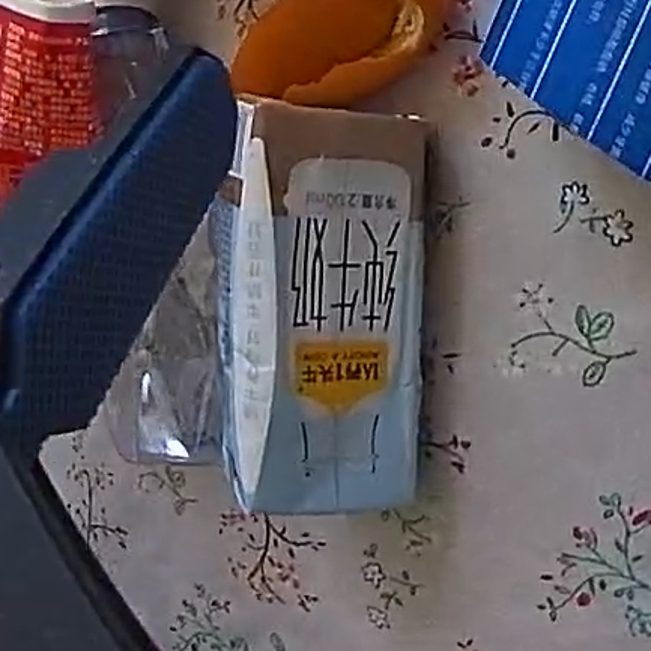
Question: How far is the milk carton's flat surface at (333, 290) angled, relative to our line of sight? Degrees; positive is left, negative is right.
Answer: -20

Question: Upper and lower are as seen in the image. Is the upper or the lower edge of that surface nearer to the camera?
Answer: upper

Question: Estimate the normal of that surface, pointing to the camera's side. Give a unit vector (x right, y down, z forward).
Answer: (0.33, 0.28, -0.90)

